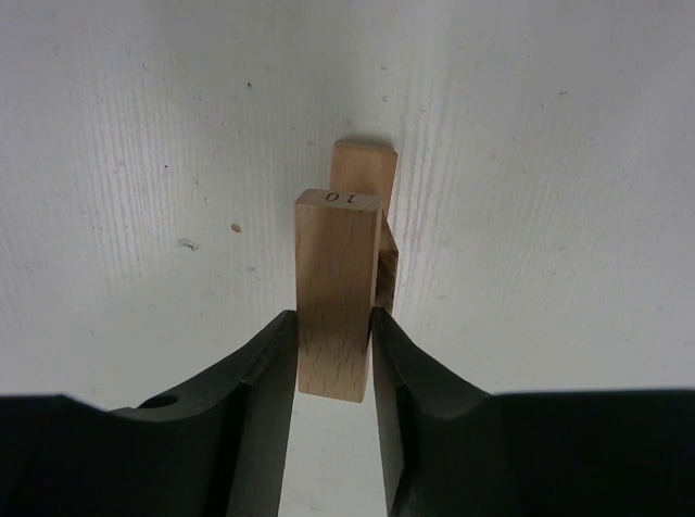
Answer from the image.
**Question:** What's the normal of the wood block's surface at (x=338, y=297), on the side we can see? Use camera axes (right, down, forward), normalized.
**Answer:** [-0.13, 0.40, -0.91]

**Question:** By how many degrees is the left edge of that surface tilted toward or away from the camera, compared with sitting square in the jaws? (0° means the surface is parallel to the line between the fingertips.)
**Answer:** away from the camera by 7°

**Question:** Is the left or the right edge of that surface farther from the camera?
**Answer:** the left edge

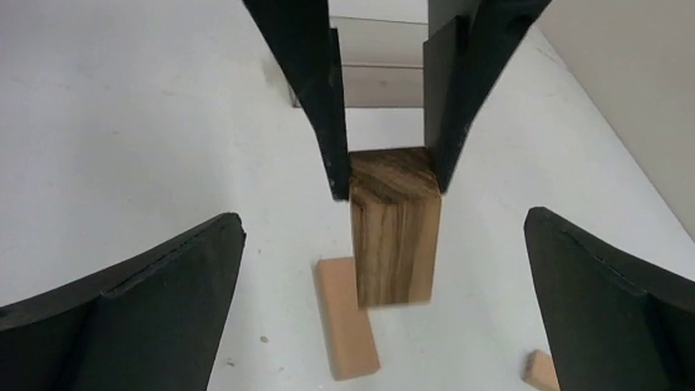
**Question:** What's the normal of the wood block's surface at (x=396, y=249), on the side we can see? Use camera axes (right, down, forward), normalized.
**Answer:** [0.08, 0.70, -0.70]

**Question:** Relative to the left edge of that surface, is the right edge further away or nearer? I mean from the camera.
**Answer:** further away

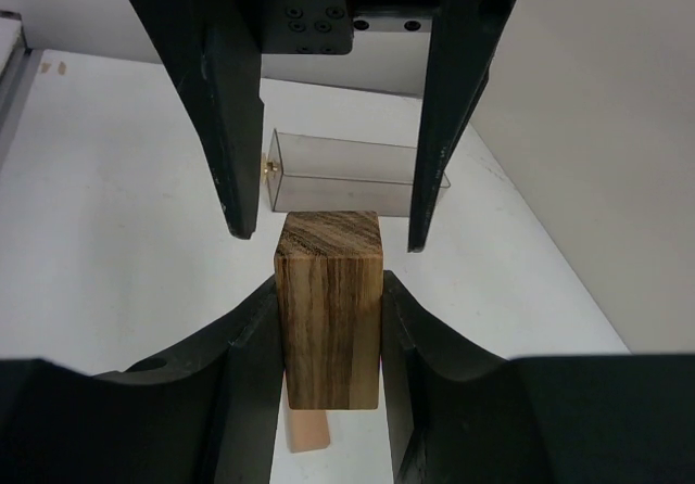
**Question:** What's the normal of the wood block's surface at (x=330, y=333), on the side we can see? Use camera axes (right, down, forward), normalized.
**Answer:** [0.01, 0.49, -0.87]

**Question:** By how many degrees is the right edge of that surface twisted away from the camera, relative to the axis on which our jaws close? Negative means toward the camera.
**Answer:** 1

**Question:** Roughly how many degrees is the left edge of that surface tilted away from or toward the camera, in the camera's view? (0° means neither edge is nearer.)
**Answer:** away from the camera by 2°

